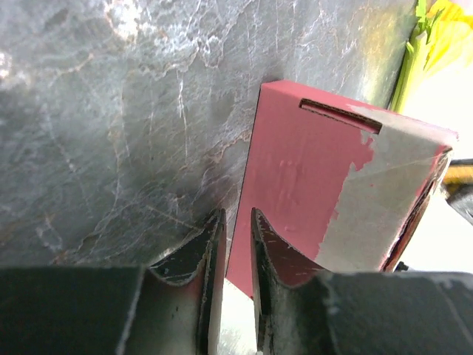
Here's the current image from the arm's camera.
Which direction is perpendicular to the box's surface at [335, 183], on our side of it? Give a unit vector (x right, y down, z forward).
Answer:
x=-0.68, y=0.22, z=-0.70
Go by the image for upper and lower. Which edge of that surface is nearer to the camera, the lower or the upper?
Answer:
Upper.
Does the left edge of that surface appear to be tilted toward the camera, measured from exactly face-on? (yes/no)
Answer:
No.
